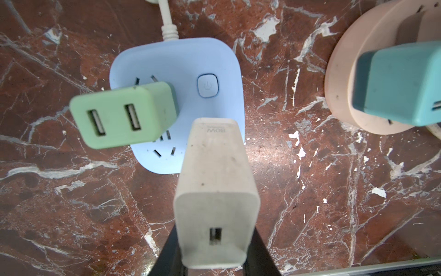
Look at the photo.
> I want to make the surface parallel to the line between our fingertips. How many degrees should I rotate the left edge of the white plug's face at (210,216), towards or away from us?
turn it away from us by 1°
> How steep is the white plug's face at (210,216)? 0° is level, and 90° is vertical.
4°
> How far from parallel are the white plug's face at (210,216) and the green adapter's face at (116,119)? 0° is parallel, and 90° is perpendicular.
5°
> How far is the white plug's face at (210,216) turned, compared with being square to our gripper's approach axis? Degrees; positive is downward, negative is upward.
0
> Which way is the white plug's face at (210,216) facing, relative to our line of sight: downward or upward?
down
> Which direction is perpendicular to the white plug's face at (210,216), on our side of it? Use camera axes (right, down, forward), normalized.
x=0.03, y=0.44, z=-0.90
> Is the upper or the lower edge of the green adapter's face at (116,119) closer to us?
upper
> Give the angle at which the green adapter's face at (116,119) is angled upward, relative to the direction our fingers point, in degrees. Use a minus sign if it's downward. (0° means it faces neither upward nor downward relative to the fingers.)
5
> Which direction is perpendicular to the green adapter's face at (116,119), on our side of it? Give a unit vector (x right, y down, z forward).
x=0.04, y=0.37, z=-0.93
